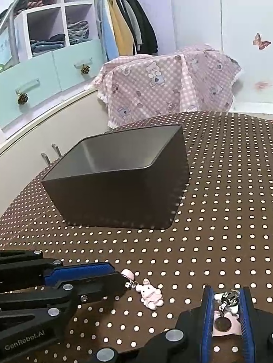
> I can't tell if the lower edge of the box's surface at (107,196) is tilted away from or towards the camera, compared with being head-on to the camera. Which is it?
Away.
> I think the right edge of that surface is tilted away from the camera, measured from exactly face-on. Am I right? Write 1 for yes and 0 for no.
0
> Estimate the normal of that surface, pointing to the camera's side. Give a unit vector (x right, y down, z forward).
x=-0.37, y=0.58, z=-0.72
